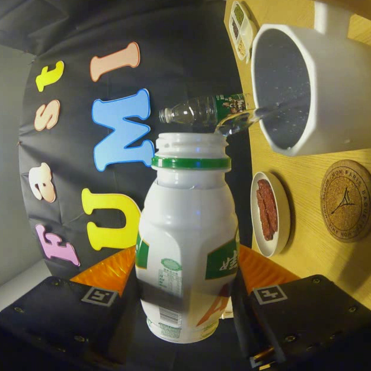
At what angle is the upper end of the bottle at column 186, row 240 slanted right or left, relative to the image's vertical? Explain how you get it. Ends: upper column 196, row 132; lower column 174, row 342
Result: right by 6 deg
